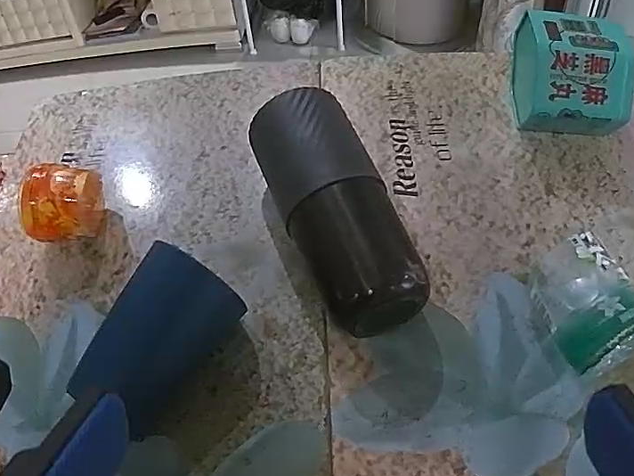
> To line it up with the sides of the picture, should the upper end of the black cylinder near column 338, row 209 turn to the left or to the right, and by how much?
Turn it to the right by 26°.
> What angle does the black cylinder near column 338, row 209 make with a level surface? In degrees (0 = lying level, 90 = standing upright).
9°.
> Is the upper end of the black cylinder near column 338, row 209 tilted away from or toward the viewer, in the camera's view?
Away from the viewer.
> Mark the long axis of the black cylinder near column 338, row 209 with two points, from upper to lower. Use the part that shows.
column 281, row 93 and column 396, row 326
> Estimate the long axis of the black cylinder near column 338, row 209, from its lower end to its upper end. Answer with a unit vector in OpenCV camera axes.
[-0.38, -0.82, 0.43]
